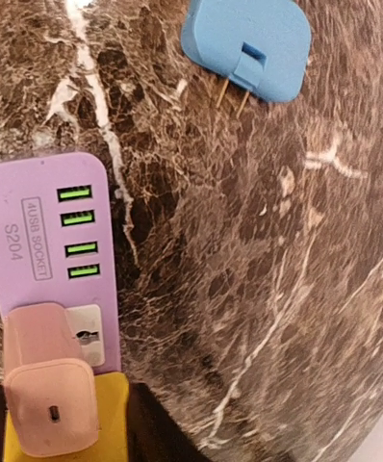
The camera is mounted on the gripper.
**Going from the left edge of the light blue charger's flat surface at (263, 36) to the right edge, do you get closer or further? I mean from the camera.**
Further

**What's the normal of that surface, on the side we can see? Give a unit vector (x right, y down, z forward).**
x=0.40, y=0.33, z=-0.85

